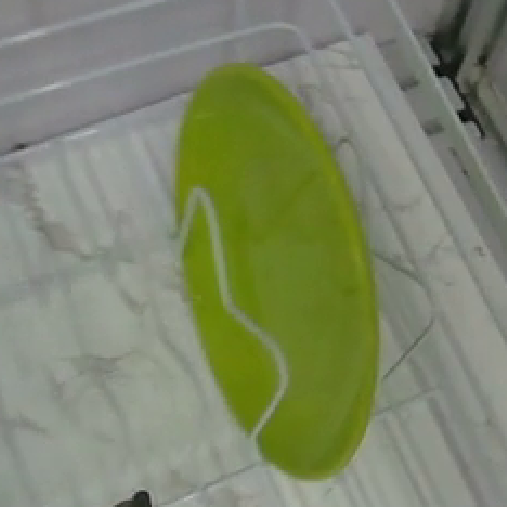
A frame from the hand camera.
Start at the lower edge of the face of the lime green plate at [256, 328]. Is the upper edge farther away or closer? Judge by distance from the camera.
closer
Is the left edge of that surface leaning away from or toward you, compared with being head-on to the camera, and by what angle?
away by 66°
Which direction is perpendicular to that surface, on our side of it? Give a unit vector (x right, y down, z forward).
(-0.90, 0.15, -0.41)
